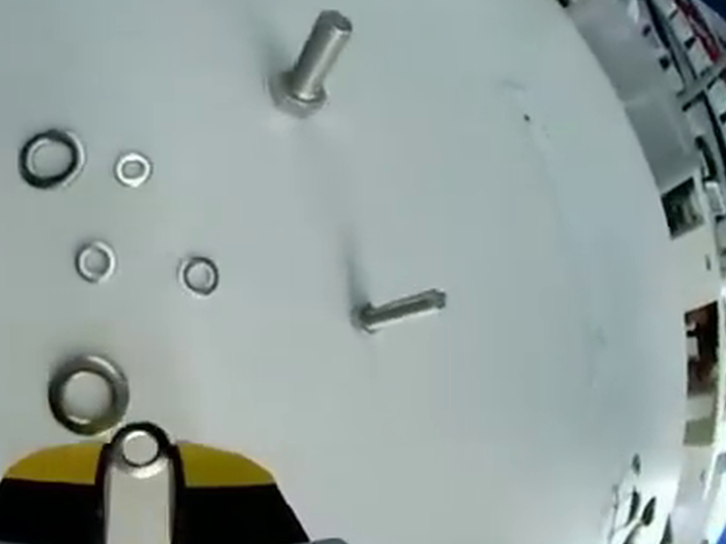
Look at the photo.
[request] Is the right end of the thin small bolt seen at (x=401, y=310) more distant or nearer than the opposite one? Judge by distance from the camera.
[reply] nearer
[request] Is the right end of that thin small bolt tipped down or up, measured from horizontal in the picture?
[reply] up
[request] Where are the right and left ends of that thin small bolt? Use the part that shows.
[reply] (x=446, y=296) and (x=356, y=323)
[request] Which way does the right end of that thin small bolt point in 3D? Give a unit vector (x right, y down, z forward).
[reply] [0.52, -0.24, -0.82]
